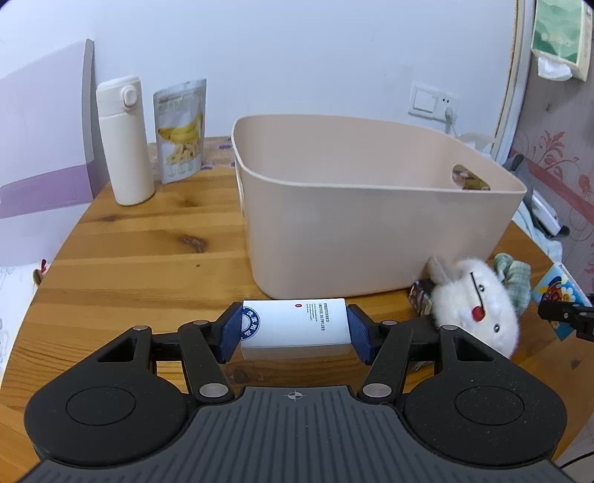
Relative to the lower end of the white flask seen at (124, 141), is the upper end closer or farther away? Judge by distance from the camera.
Closer.
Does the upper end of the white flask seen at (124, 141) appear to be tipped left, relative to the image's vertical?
Yes.
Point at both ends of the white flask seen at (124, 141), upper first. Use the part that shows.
(117, 78) and (136, 203)
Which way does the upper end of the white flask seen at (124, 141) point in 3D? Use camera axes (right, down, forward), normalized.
x=0.11, y=-0.77, z=-0.63
